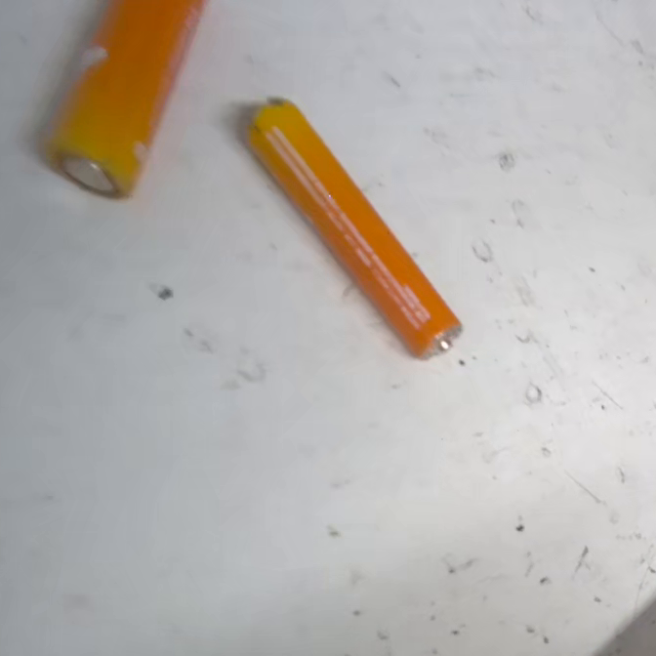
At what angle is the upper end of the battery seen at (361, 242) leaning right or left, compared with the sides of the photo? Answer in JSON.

{"direction": "left", "degrees": 37}

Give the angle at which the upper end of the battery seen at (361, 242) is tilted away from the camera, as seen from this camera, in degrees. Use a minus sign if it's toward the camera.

19

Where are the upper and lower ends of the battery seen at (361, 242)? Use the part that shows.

(259, 108) and (443, 351)

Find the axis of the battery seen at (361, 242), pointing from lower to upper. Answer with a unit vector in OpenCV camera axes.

(-0.59, -0.76, 0.28)

